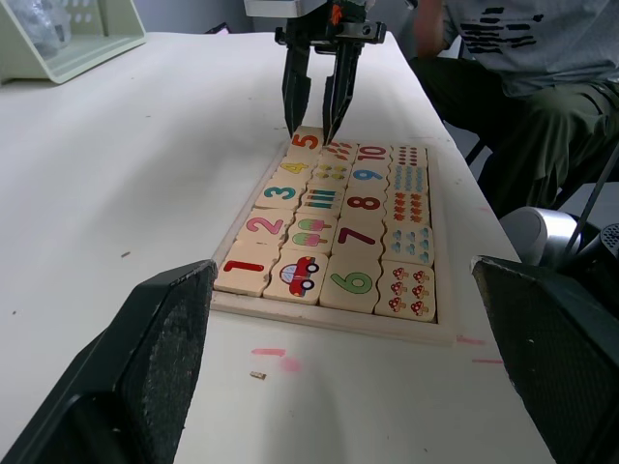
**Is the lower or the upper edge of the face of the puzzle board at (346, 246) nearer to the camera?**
lower

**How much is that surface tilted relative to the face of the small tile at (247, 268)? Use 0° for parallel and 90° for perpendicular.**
3 degrees

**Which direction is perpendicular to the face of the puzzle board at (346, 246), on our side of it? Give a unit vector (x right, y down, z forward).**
(-0.01, -0.79, -0.62)

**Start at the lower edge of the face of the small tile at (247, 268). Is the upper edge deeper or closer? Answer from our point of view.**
deeper

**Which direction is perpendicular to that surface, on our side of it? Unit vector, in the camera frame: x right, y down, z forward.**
(-0.04, -0.81, -0.59)

